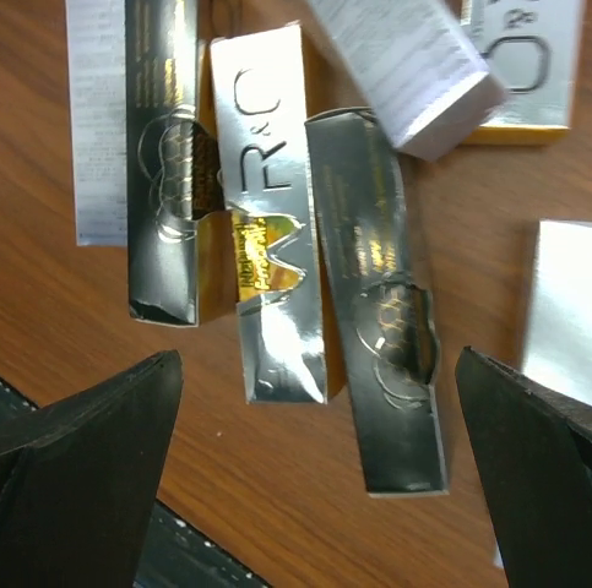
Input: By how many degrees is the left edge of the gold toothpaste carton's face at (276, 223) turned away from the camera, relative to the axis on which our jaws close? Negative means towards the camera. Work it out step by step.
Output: Normal (right, down, forward): [-0.30, 0.11, -0.95]
Line between the fingertips: [1.00, 0.00, -0.06]
Result: 14
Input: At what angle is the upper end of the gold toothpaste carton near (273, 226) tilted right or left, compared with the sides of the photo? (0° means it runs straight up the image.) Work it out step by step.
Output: Ends: upper (254, 25); lower (291, 406)
Result: 6° left
